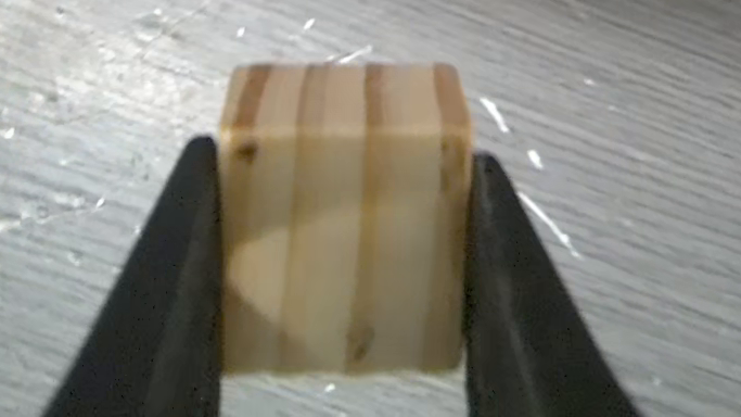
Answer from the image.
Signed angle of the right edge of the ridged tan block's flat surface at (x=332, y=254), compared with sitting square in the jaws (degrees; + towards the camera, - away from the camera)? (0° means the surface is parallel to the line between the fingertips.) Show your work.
Normal (right, down, forward): (0.01, 0.50, -0.86)
Line between the fingertips: (1.00, -0.01, 0.01)
Result: 0
